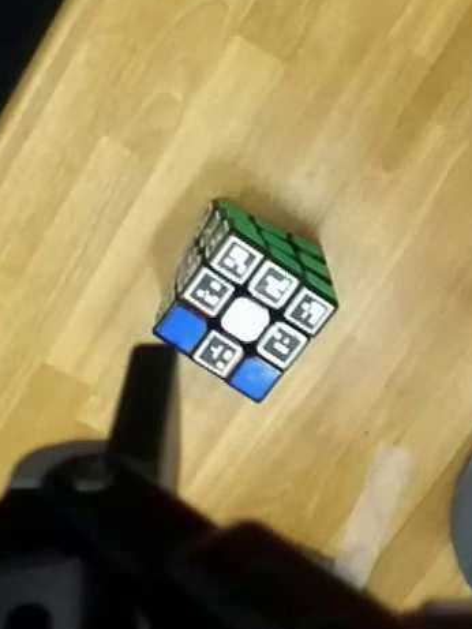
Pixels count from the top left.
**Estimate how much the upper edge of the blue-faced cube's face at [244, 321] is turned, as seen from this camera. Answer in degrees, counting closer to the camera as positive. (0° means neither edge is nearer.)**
24

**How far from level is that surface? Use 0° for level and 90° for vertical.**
3 degrees.

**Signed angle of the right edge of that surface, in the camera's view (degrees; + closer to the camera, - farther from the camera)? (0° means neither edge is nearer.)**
-4

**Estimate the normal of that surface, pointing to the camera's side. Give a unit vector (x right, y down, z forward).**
[0.06, 0.40, -0.92]

